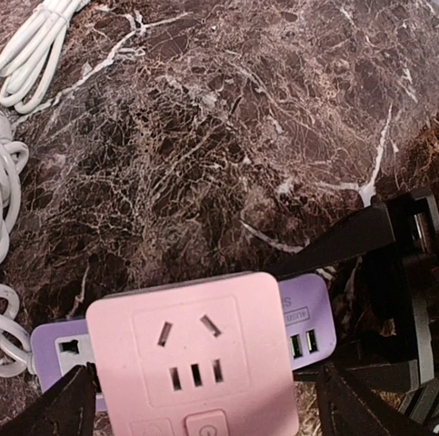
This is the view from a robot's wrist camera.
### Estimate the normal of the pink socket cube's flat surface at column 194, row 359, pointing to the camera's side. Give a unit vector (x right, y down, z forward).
x=0.15, y=-0.21, z=-0.97

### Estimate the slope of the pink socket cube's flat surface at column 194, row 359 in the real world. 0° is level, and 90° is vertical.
1 degree.

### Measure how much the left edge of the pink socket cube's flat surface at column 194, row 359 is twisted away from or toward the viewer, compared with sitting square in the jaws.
6 degrees toward.

